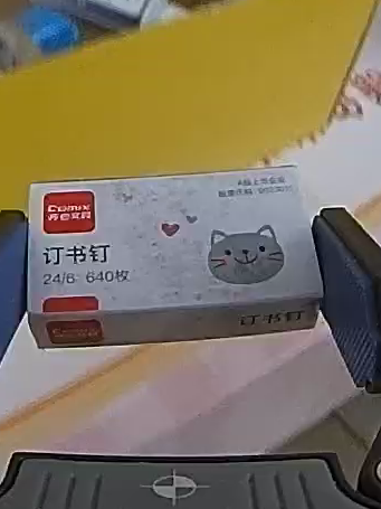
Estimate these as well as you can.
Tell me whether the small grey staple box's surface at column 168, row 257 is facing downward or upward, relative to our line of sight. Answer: Upward.
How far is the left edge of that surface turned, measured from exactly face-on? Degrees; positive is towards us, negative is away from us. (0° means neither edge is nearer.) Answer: 1
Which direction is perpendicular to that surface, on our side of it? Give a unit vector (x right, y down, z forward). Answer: [0.03, -0.60, -0.80]
